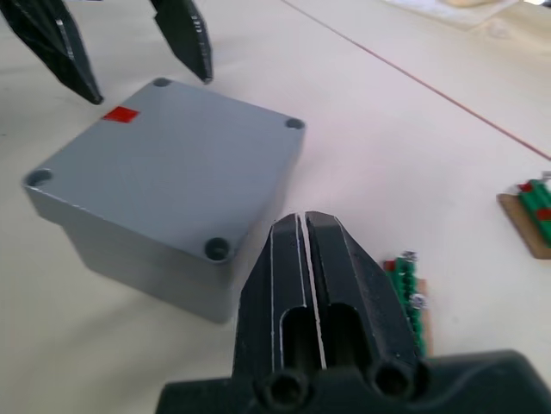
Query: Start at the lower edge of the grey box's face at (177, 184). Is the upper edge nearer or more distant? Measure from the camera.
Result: More distant.
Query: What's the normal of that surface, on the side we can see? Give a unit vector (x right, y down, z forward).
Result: x=0.18, y=-0.66, z=-0.73
